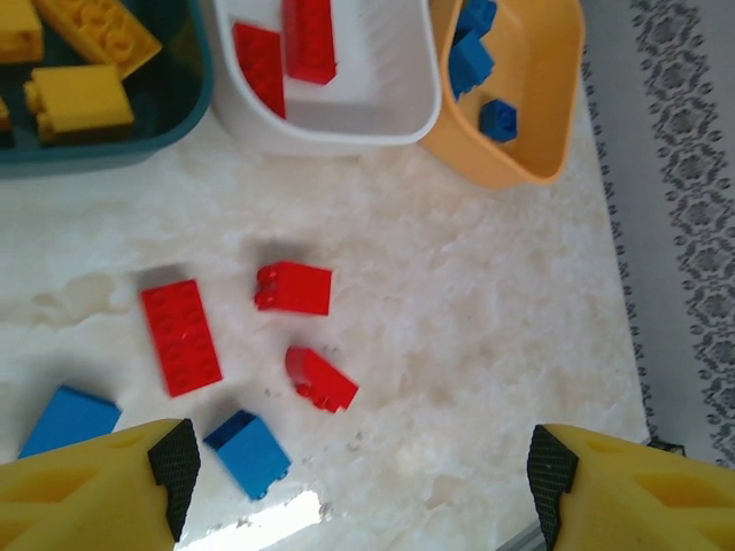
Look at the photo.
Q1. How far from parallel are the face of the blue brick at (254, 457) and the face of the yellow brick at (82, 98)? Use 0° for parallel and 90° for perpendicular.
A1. 1°

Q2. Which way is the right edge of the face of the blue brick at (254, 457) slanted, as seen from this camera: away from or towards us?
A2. away

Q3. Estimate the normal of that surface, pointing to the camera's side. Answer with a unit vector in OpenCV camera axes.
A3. [0.55, -0.12, -0.83]

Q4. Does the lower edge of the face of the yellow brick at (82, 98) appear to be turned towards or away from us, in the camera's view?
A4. towards

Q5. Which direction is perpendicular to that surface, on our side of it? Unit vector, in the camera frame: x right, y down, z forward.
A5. [0.56, -0.11, -0.82]

